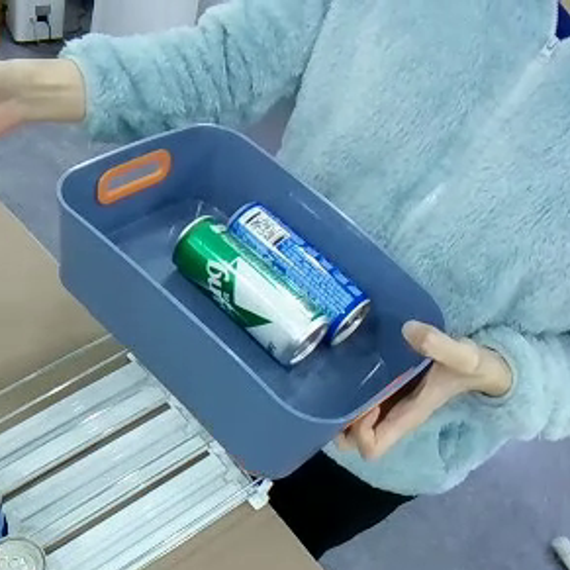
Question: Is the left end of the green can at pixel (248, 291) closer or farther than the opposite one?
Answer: Farther

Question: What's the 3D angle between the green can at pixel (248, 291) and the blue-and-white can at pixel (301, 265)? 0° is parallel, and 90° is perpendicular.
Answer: 1 deg

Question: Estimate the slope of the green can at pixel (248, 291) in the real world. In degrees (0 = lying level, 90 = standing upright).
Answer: 3 deg

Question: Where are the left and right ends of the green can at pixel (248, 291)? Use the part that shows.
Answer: (183, 232) and (312, 351)

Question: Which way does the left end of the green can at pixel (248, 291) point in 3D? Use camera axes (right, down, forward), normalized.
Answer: [-0.72, -0.66, 0.23]

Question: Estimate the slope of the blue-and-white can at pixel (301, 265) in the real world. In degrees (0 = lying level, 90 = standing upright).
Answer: 2 deg

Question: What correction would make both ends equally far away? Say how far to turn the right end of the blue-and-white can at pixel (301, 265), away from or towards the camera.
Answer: Turn it 14 deg away from the camera

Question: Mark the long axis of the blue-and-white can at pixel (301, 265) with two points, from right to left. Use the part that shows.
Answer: (363, 321) and (237, 212)

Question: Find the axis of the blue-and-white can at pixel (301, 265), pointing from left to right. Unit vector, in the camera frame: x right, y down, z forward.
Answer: [0.73, 0.64, -0.24]

